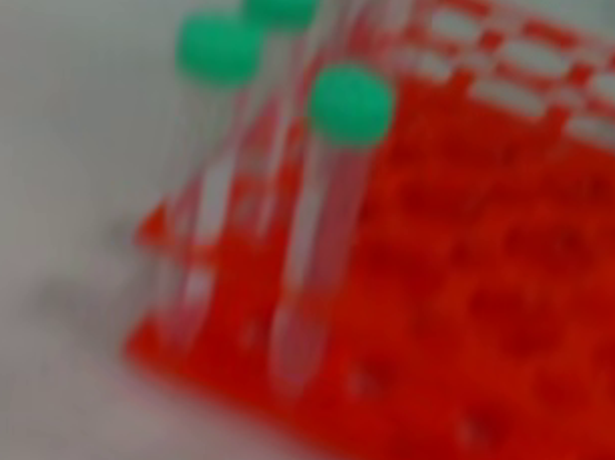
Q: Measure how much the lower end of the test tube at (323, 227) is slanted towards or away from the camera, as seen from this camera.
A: Away by 42 degrees.
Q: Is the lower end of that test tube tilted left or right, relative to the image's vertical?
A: Left.
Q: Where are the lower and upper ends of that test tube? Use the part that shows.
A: (284, 395) and (360, 67)
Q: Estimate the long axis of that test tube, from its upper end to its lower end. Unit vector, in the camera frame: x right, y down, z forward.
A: x=-0.16, y=0.73, z=0.66
